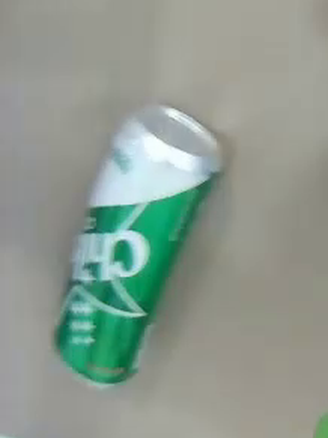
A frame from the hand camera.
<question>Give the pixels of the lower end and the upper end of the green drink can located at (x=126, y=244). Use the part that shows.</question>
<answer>(x=91, y=383) and (x=176, y=110)</answer>
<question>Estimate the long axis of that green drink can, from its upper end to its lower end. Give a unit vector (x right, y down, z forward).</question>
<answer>(-0.33, 0.86, 0.40)</answer>
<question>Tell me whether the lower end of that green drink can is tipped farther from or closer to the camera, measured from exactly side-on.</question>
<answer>Farther from the camera</answer>
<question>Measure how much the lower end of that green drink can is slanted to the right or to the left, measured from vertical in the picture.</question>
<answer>17 degrees to the left</answer>
